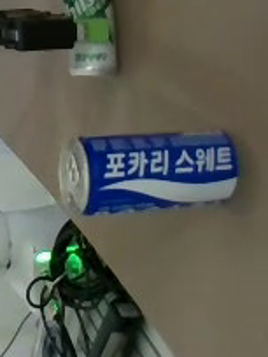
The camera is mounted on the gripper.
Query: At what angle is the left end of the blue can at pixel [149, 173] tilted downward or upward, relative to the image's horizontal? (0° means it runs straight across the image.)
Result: 5 degrees downward.
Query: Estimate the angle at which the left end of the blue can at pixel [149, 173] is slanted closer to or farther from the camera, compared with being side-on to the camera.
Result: 29 degrees closer to the camera.
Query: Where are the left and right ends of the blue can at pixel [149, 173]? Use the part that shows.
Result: [61, 181] and [236, 165]
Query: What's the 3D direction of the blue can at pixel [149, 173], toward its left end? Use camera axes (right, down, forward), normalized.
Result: [-0.89, 0.07, -0.45]
